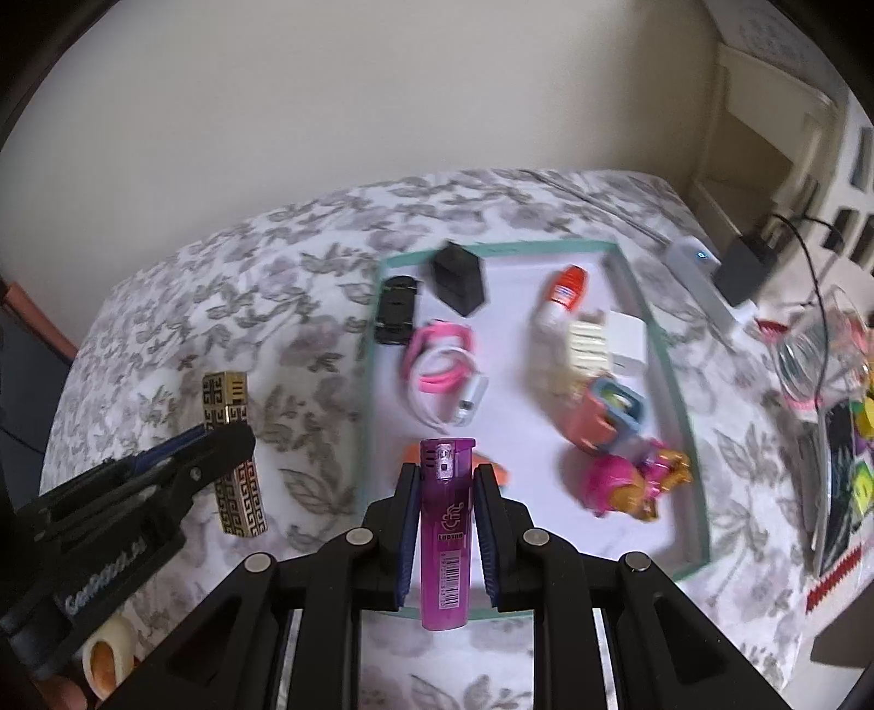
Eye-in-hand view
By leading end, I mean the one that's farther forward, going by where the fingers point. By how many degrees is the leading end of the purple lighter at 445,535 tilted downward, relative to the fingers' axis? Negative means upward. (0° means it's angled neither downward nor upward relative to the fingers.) -72
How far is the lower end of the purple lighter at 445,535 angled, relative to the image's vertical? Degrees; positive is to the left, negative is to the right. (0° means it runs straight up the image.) -1
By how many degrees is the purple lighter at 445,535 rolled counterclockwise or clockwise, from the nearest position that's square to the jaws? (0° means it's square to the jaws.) counterclockwise by 1°
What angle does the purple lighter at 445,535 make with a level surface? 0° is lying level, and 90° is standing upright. 23°
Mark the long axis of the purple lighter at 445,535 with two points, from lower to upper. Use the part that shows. 446,630 and 444,438
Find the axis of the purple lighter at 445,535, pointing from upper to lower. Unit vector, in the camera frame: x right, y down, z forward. x=0.01, y=0.99, z=-0.15
